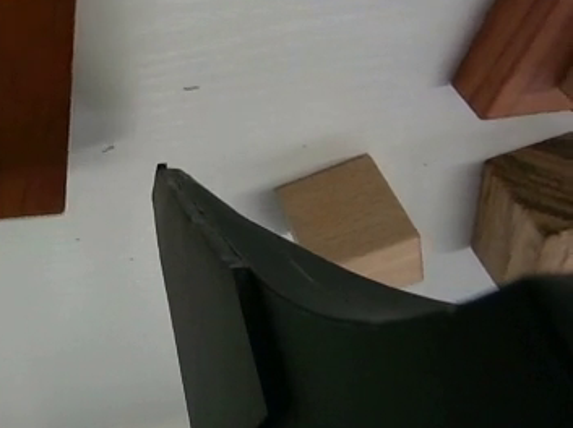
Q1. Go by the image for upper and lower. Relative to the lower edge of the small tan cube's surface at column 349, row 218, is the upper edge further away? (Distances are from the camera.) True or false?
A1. True

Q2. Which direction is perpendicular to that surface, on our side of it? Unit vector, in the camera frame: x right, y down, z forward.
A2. x=-0.14, y=-0.44, z=-0.89

